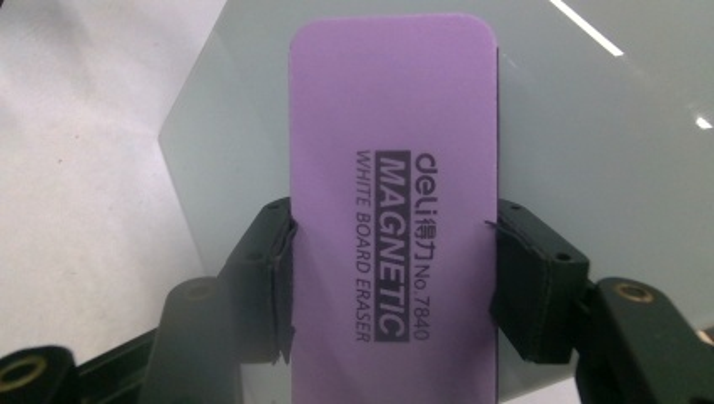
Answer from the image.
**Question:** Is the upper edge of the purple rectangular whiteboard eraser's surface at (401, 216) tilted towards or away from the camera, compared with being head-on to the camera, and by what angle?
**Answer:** 4 deg towards the camera.

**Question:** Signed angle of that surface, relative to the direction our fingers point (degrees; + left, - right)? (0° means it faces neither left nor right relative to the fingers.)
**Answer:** 7

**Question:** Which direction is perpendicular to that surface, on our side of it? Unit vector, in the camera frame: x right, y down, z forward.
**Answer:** [-0.11, 0.03, -0.99]

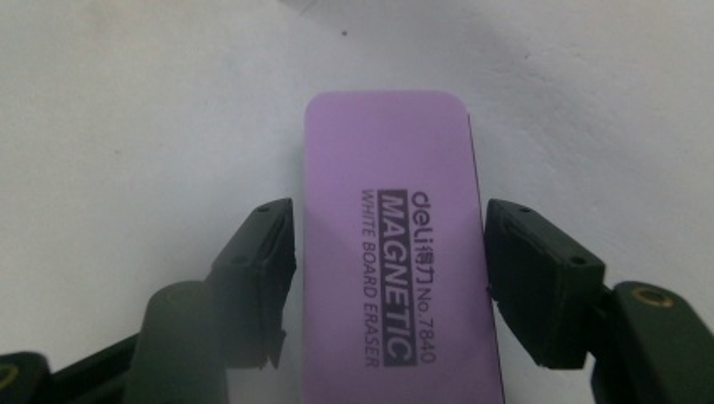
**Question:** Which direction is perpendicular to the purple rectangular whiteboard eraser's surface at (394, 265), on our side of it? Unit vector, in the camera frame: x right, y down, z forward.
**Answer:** [0.01, -0.22, -0.97]

